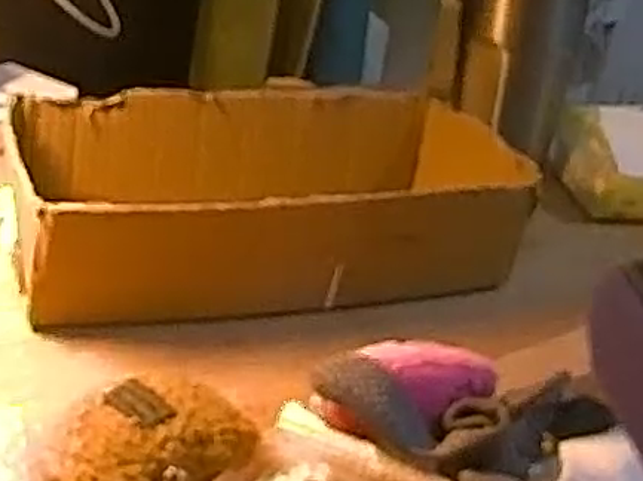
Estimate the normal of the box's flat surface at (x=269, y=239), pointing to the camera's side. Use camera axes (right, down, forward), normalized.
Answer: (0.37, 0.63, -0.69)
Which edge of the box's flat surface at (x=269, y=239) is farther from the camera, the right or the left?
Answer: Right
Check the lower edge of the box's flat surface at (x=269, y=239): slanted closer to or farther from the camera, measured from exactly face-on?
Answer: Farther
